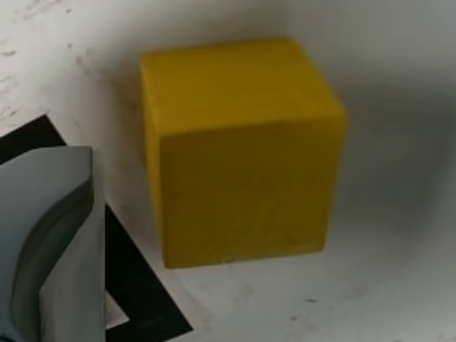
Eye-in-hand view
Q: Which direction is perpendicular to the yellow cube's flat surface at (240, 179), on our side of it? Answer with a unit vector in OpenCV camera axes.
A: (0.20, 0.54, -0.82)
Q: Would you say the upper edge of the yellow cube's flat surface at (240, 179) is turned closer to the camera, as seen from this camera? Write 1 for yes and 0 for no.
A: 1
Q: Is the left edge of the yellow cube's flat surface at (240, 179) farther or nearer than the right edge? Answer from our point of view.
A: Nearer
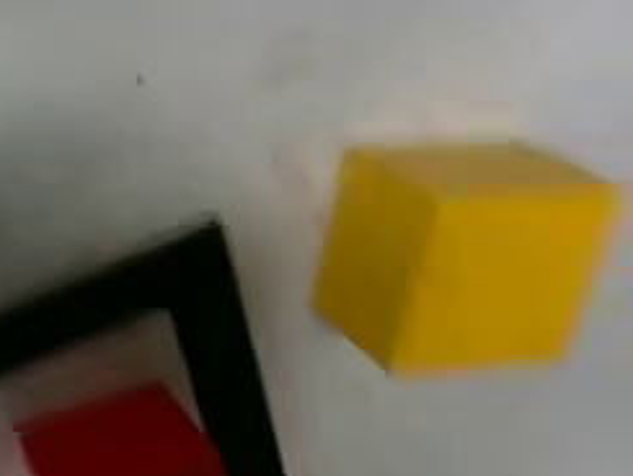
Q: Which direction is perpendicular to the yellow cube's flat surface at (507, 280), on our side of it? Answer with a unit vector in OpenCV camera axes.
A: (0.43, 0.32, -0.84)
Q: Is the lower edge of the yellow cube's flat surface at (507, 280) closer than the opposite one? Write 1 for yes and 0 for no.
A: 0
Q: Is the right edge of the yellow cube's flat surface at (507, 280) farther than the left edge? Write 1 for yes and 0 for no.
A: 1
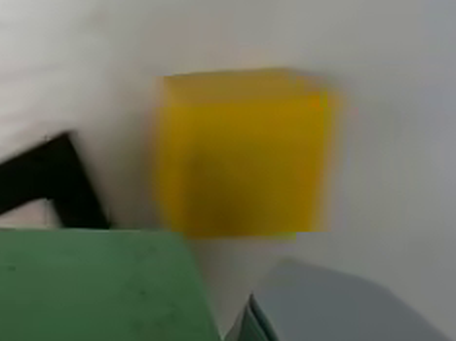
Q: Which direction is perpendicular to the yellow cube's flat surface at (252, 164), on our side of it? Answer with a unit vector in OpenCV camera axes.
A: (0.21, 0.30, -0.93)
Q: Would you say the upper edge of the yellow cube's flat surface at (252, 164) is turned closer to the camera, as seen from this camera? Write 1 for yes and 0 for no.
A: 1
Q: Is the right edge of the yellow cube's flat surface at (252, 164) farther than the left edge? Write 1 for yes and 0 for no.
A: 1
